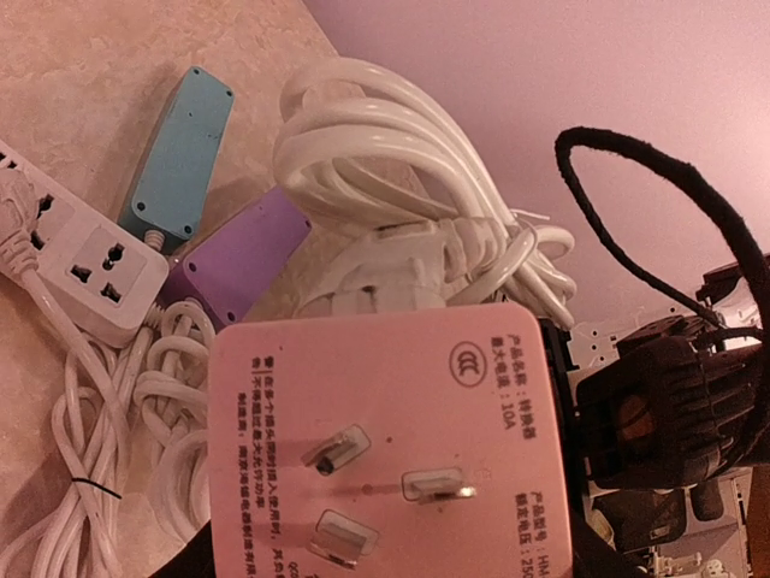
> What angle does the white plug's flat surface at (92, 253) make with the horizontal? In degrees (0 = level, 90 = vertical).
7 deg.
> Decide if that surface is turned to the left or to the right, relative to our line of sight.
Right.
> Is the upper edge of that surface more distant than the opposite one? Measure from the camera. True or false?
True.
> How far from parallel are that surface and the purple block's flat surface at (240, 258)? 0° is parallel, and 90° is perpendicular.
10 deg.
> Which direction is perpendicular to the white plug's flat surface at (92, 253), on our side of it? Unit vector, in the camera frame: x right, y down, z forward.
x=0.71, y=-0.40, z=-0.58
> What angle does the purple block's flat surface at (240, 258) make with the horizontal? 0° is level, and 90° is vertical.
3 deg.
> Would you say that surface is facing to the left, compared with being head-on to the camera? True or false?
False.
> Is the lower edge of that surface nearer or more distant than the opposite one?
Nearer.
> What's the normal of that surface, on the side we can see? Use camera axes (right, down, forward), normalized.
x=0.80, y=-0.26, z=-0.54
